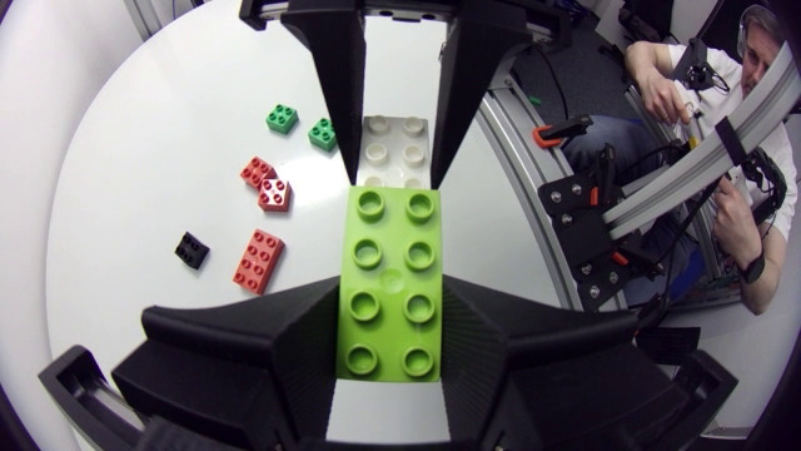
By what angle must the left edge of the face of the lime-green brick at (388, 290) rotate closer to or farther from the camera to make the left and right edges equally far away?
turn it 2 degrees farther from the camera
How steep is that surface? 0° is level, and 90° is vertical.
2 degrees
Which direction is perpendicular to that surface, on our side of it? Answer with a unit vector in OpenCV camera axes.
x=0.07, y=-0.31, z=-0.95
